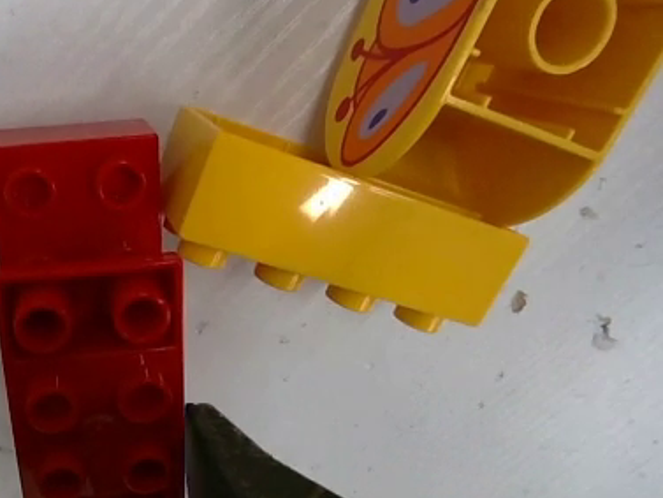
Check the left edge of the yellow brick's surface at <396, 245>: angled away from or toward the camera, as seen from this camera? Toward.
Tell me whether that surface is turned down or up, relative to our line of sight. Down.
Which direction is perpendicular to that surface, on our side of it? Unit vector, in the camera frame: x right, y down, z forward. (0.35, 0.36, -0.86)
